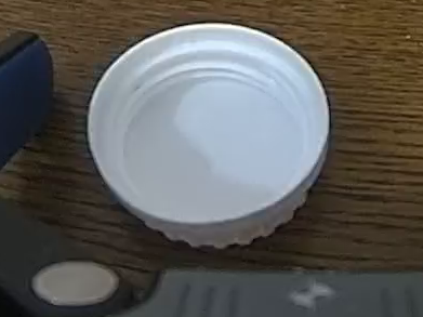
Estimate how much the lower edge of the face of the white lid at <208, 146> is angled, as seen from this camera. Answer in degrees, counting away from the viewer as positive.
-29

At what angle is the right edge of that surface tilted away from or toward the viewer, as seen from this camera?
toward the viewer by 5 degrees

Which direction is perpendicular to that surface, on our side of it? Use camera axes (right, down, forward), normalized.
[-0.07, -0.46, -0.88]

